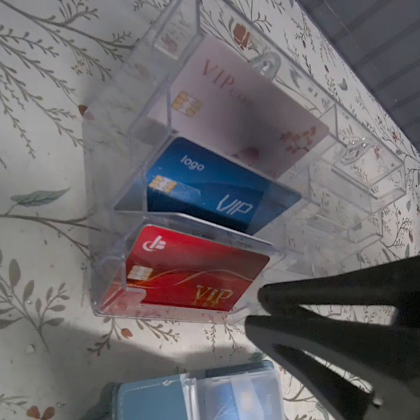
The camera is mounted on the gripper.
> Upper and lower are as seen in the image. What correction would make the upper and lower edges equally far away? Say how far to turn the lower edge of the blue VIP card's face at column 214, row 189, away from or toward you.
turn it 45 deg toward me
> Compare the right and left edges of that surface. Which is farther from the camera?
right
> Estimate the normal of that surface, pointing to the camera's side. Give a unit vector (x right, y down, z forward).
(0.31, 0.70, -0.65)
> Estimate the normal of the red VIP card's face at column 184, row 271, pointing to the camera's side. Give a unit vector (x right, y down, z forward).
(0.35, 0.64, -0.68)
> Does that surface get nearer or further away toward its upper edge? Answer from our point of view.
nearer
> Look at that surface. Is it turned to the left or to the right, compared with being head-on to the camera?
right
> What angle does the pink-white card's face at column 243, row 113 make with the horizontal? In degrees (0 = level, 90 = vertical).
73 deg
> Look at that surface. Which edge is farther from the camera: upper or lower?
lower
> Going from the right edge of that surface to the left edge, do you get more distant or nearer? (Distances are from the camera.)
nearer
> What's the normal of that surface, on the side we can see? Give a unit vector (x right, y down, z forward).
(0.26, 0.76, -0.59)
